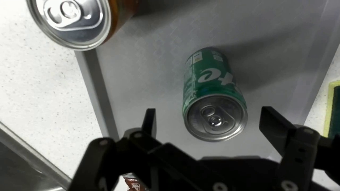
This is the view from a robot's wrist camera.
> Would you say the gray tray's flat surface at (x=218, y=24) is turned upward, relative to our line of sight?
No
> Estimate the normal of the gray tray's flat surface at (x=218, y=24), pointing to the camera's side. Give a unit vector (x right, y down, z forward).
(-0.05, 0.56, -0.83)
